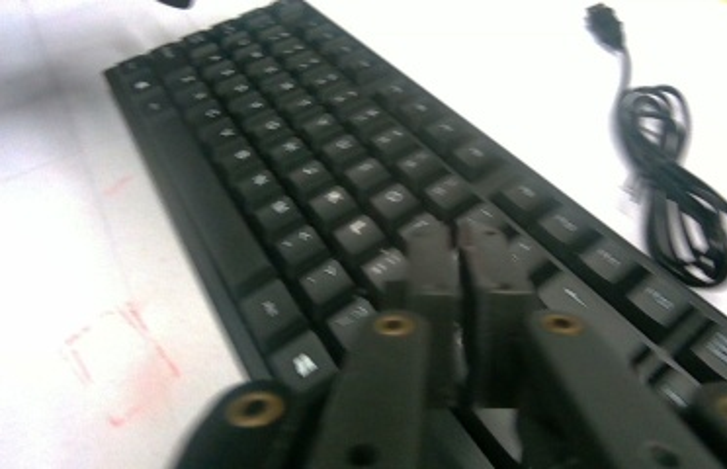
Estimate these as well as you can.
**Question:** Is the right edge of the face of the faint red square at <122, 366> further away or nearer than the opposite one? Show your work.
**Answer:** Normal (right, down, forward): [-0.14, -0.60, -0.79]
Result: nearer

